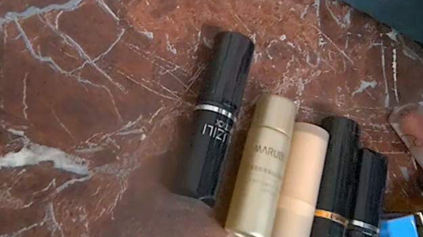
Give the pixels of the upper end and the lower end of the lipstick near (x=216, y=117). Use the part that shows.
(x=238, y=33) and (x=195, y=201)
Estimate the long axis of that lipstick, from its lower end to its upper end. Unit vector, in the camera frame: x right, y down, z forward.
x=0.25, y=-0.91, z=0.33
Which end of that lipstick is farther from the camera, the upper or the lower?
upper
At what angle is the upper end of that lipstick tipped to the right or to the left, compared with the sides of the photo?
14 degrees right
